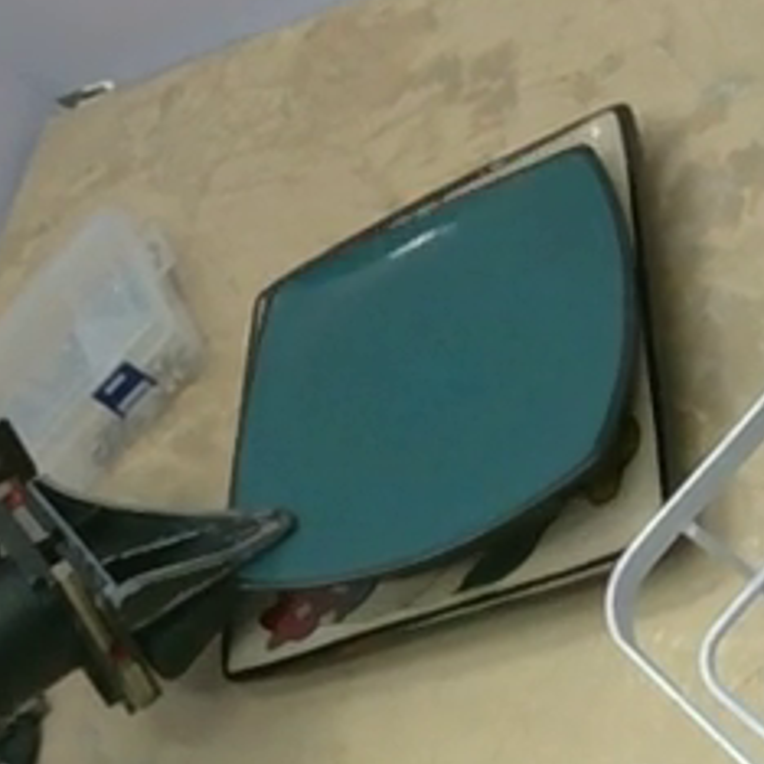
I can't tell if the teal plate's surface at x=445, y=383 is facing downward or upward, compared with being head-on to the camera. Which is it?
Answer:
Upward
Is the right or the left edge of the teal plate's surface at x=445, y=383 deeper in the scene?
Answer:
The left edge
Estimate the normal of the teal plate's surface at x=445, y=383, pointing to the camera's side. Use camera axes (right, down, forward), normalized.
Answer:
(-0.60, -0.49, -0.63)
